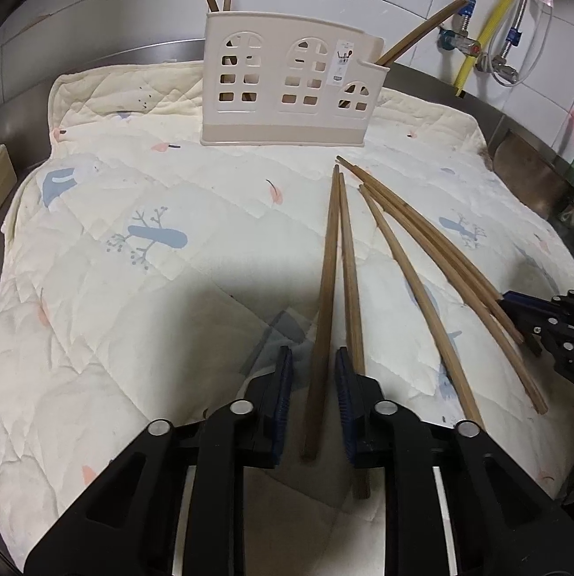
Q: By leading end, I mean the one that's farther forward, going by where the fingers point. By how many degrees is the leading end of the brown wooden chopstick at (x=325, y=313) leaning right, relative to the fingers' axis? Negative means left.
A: 8
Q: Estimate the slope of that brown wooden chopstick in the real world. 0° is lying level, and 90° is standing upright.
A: 0 degrees
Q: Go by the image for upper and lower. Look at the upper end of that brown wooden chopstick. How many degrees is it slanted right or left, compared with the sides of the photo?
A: Right by 5 degrees
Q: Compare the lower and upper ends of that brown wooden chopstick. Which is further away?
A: The upper end
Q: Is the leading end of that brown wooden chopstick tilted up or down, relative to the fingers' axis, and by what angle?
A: Up by 37 degrees
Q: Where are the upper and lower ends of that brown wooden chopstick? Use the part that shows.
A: (x=337, y=165) and (x=309, y=460)
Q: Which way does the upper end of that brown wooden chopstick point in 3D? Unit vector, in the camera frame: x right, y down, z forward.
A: (0.16, -0.79, 0.59)
